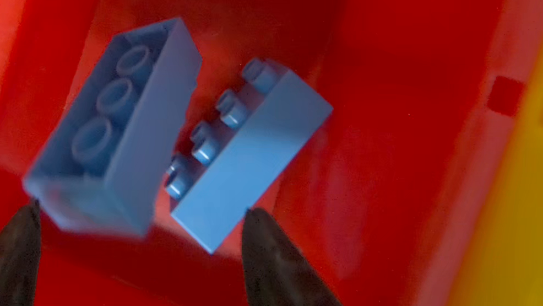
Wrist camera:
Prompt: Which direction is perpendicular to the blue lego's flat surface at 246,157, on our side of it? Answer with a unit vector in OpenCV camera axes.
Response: [0.25, 0.33, -0.91]

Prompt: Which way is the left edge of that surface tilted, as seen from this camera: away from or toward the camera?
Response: toward the camera

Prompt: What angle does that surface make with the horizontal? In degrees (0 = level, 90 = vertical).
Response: 1 degree

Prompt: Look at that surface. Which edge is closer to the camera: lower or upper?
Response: the upper edge

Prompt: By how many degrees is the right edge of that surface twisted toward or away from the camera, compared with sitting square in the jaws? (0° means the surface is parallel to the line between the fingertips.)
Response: toward the camera by 5 degrees

